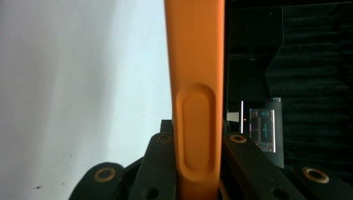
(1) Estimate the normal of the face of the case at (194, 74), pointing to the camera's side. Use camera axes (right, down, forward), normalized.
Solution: x=-0.04, y=0.41, z=-0.91
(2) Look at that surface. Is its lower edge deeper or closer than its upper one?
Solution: Deeper.
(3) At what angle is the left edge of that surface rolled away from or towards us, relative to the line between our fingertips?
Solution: Away from us by 2°.
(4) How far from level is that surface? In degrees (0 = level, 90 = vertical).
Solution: 77°.
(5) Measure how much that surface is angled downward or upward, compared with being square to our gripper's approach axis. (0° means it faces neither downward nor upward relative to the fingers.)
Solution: Downward by 6°.
